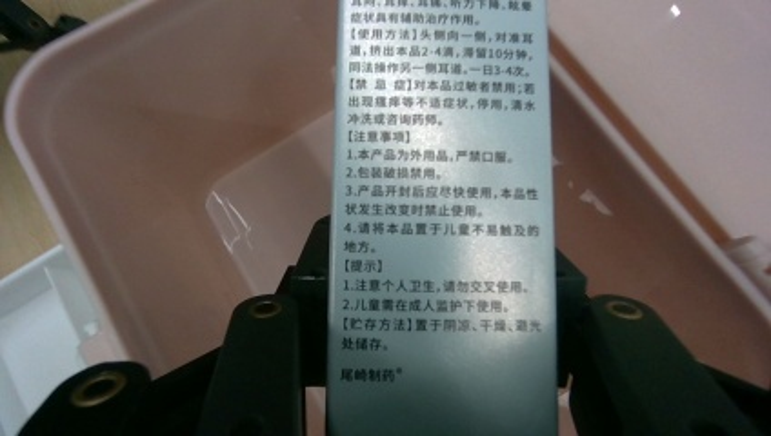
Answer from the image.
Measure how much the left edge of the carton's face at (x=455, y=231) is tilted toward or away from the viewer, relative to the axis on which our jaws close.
0°.
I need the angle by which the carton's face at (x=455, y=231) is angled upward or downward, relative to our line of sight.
4° up.
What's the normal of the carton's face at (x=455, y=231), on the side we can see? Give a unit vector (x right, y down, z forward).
[0.01, -0.10, -1.00]
